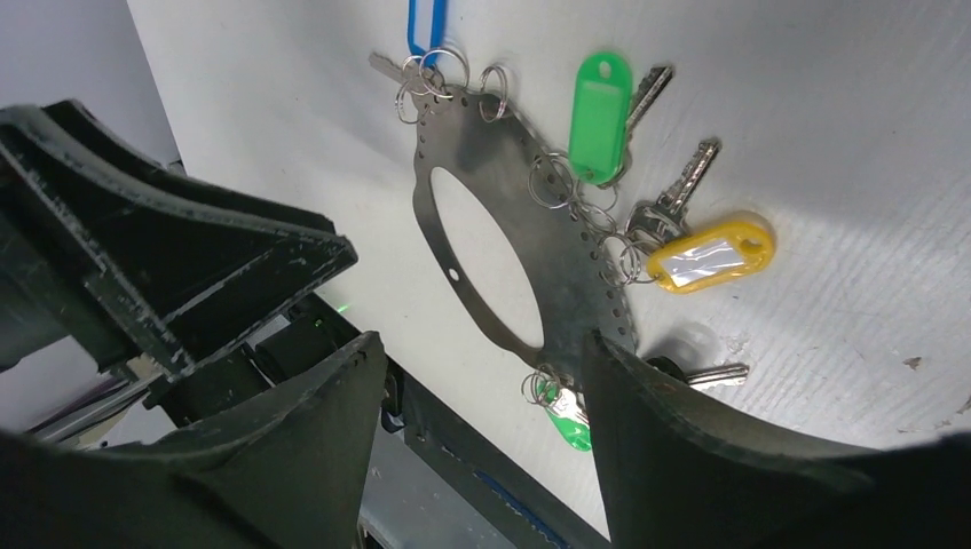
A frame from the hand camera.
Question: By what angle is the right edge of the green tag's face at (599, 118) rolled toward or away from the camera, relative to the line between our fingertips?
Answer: 40° toward

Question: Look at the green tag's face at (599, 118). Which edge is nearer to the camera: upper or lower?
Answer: upper

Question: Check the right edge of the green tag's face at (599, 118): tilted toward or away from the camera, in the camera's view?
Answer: toward

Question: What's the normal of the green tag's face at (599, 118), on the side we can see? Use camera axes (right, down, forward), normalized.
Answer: [-0.65, 0.42, -0.63]

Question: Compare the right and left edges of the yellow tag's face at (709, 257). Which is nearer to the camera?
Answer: right

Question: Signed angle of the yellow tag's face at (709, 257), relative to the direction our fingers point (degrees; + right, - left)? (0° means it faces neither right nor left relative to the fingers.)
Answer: -35

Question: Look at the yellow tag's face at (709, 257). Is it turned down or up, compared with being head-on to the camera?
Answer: down

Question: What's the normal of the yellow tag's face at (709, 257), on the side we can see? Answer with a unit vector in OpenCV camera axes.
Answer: [-0.57, 0.56, -0.60]

